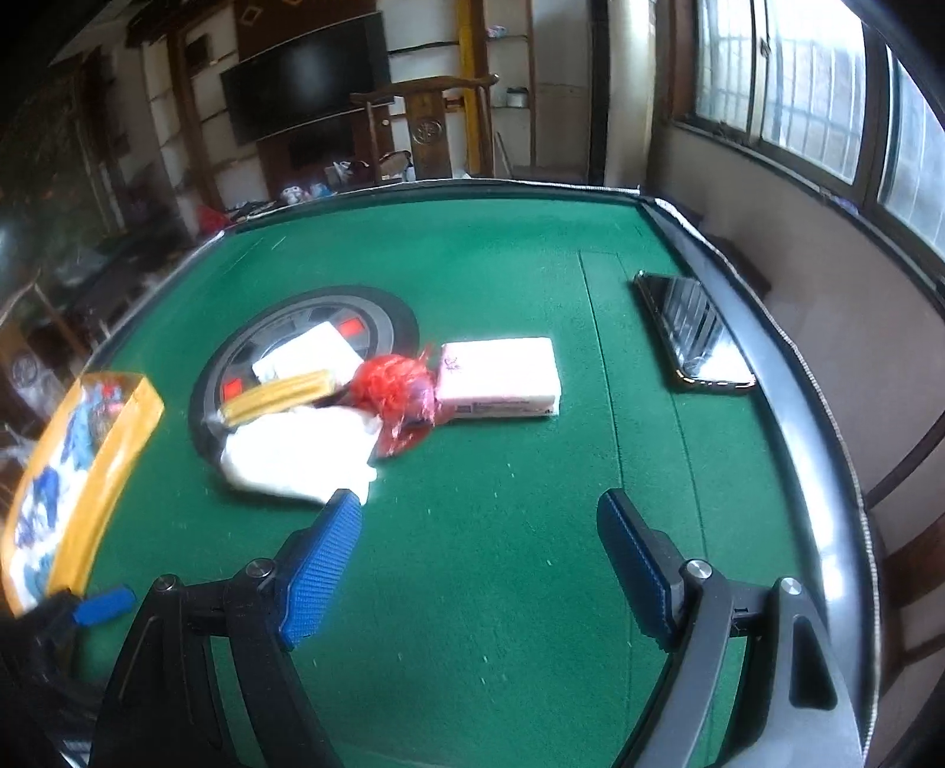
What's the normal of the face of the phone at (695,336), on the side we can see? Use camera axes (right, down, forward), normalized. [-0.06, -0.68, -0.73]
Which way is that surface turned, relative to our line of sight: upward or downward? up
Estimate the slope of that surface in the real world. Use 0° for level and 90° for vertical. 0°
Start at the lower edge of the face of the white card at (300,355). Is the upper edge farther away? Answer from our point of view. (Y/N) Y
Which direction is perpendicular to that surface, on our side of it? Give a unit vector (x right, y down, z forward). [-0.06, -0.65, -0.76]
